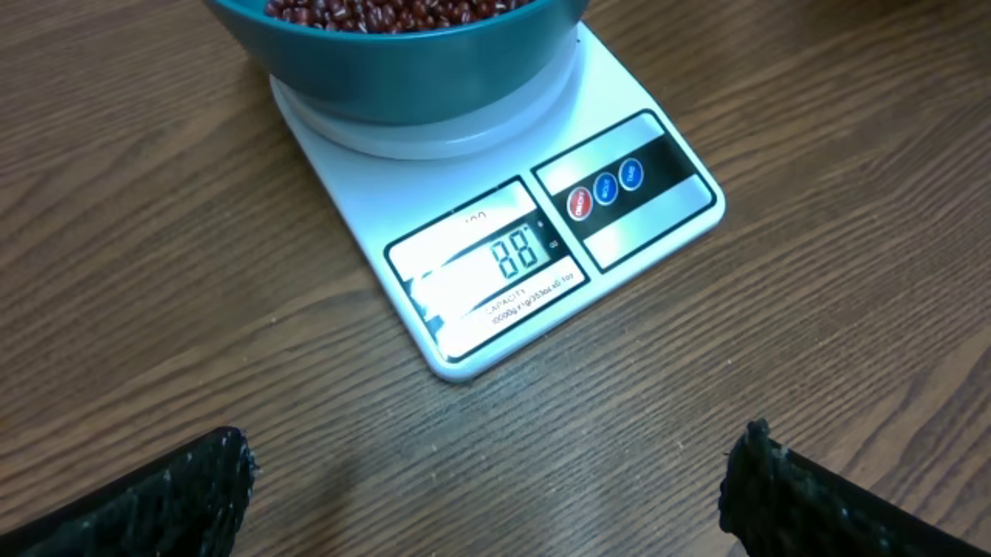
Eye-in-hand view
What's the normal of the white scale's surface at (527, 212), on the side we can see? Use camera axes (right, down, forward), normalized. (0.08, -0.28, -0.96)
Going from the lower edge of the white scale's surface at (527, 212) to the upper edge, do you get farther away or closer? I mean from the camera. farther away
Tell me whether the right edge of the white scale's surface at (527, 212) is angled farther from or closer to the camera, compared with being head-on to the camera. farther from the camera
